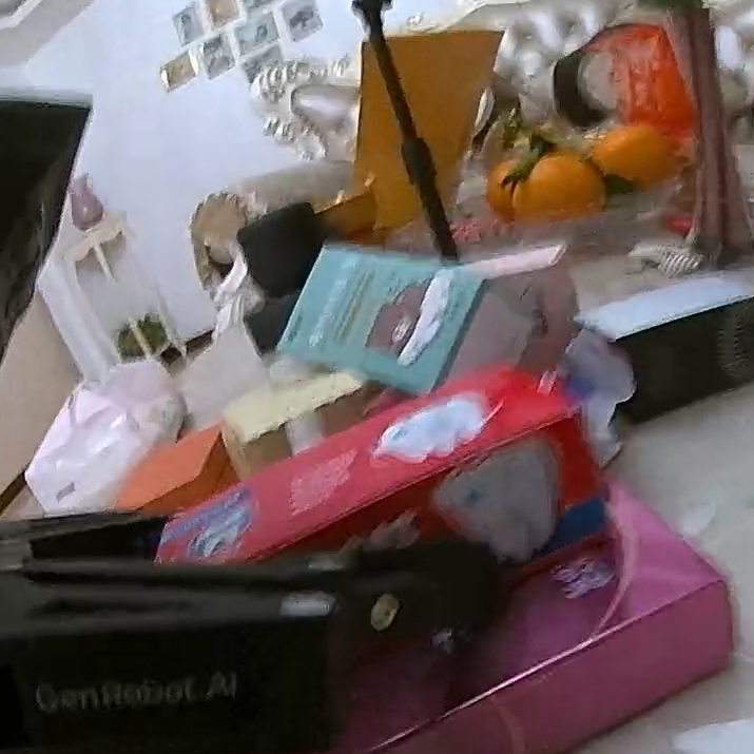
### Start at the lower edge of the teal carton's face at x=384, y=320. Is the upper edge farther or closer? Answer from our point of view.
Farther

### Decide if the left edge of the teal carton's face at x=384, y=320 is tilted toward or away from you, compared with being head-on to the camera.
Away

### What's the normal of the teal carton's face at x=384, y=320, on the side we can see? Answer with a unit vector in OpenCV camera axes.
[-0.63, -0.27, -0.73]

